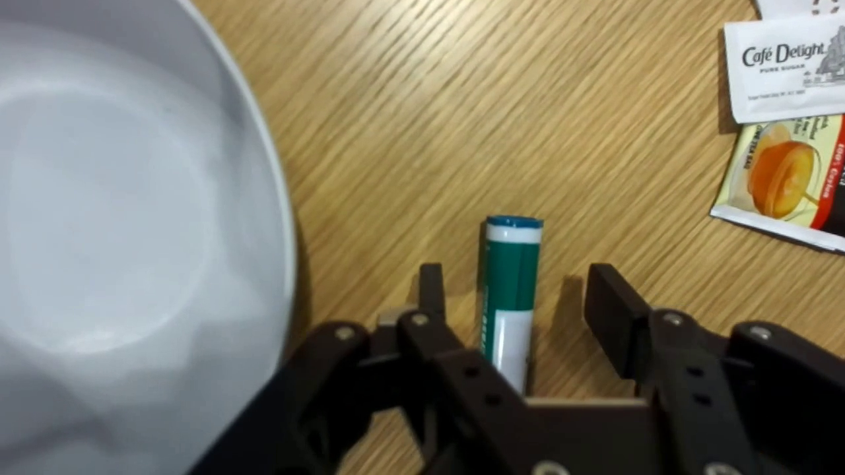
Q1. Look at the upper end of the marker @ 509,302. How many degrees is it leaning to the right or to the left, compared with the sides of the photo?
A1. 3 degrees right.

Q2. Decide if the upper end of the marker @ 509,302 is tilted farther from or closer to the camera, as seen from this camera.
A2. Closer.

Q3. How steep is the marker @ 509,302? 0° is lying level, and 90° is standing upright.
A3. 2 degrees.

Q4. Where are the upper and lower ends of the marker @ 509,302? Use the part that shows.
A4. 513,216 and 504,392

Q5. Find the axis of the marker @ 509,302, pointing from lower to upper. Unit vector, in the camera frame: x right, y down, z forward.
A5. (0.02, -0.99, -0.16)

